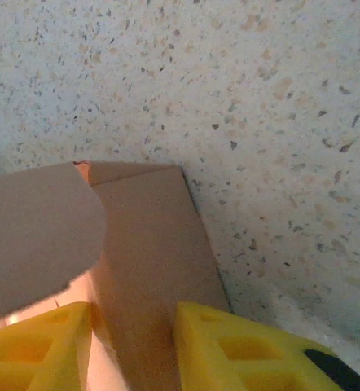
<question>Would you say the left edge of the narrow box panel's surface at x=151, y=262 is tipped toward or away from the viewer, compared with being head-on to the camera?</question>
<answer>Toward.</answer>
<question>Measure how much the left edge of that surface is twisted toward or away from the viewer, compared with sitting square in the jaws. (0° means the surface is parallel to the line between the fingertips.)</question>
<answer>Toward by 36 degrees.</answer>
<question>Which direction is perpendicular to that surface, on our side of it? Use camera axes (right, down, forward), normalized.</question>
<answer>[0.70, -0.22, -0.68]</answer>
